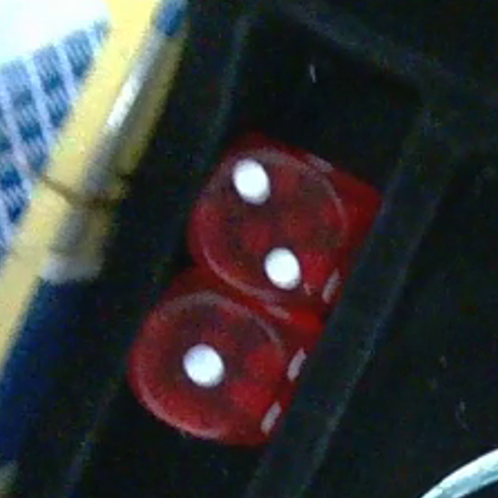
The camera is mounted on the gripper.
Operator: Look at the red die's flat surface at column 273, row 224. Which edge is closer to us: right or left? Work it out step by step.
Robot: Normal (right, down, forward): (-0.27, 0.08, -0.96)
Result: Right.
